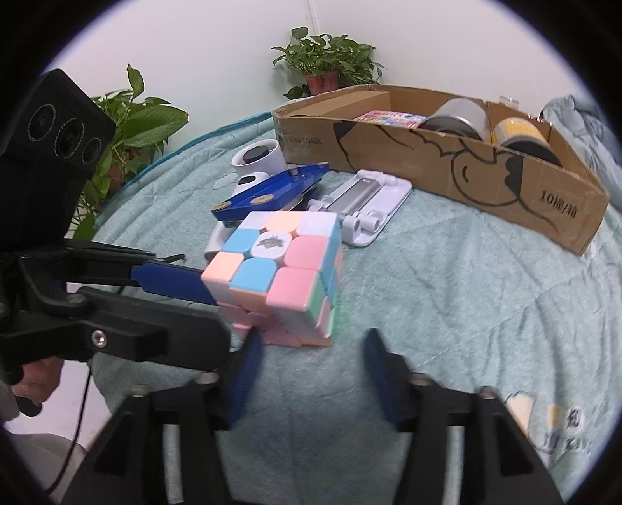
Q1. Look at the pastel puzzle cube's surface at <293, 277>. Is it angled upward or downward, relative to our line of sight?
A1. Upward

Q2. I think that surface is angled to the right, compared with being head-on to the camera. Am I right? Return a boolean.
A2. False

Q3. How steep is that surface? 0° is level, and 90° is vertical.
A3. 3°

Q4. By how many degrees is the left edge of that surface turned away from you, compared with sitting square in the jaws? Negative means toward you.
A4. 8

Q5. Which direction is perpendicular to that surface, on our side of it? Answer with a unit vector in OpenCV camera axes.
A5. [-0.14, -0.69, -0.71]

